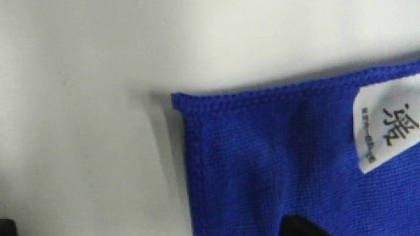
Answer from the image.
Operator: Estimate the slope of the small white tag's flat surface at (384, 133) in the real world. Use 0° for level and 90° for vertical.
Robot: 77 degrees
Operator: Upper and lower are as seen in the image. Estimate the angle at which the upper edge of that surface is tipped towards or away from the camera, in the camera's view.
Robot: Away from the camera by 30 degrees
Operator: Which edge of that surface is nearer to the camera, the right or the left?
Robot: The right edge
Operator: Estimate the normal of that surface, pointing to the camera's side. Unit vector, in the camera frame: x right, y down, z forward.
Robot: (-0.69, -0.47, -0.55)
